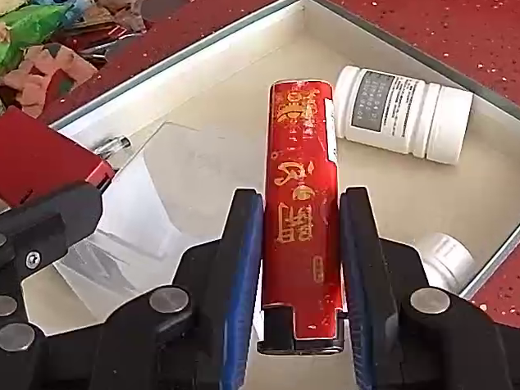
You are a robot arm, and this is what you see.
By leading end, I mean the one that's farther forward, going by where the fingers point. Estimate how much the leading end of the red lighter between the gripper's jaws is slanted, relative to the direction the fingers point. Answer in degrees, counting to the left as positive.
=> 1
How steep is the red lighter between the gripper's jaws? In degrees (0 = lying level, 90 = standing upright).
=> 6°
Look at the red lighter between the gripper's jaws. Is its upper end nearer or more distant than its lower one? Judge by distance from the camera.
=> more distant
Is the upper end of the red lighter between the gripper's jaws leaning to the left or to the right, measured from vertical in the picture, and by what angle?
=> left by 1°
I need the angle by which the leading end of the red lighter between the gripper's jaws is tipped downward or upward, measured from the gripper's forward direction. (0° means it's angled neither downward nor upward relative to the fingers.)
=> up by 33°
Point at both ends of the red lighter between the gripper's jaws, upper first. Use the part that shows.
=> (298, 81) and (304, 354)
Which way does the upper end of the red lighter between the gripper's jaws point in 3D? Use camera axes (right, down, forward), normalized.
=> x=0.03, y=-0.88, z=0.47
